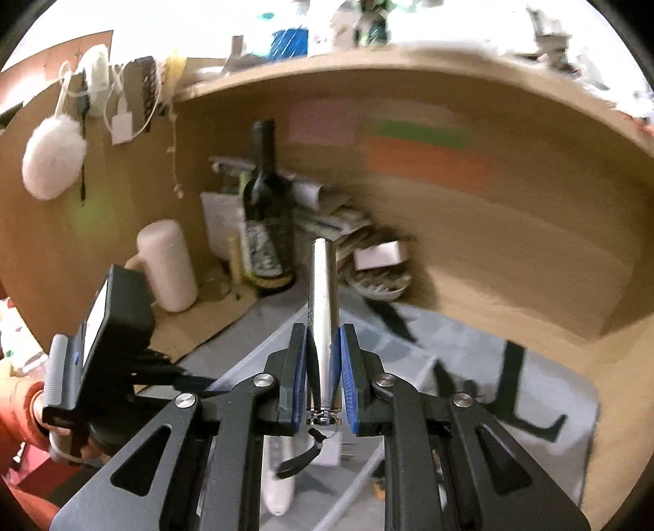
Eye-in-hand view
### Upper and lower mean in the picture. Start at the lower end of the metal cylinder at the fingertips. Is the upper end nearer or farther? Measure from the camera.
farther

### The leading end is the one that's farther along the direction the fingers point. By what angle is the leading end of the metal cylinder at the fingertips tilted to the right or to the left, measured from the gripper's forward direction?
right by 1 deg

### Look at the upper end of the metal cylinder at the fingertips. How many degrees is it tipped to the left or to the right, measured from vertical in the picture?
right by 1 deg

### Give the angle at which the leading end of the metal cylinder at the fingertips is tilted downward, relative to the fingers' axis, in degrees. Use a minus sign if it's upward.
-35

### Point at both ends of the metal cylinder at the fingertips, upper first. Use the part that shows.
<323, 238> and <321, 424>

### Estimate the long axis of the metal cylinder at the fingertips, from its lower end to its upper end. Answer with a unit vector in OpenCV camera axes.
x=0.00, y=-0.74, z=0.67

